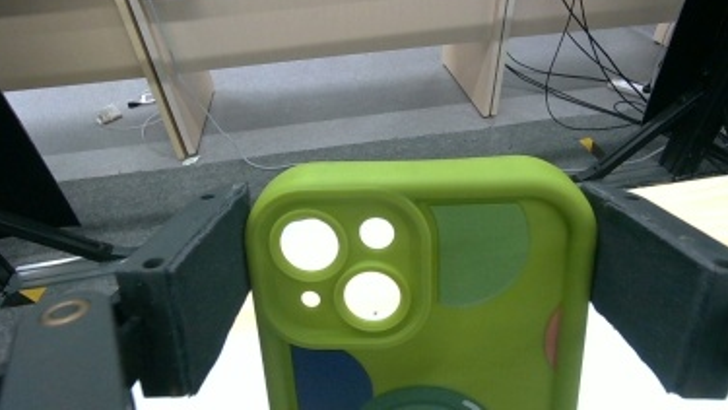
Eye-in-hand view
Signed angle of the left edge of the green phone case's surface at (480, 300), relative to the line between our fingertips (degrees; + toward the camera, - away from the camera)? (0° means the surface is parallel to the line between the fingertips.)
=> -1
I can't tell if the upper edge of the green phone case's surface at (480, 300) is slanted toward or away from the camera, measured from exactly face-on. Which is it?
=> toward
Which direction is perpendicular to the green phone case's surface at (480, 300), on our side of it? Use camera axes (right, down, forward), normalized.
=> x=-0.05, y=0.27, z=-0.96
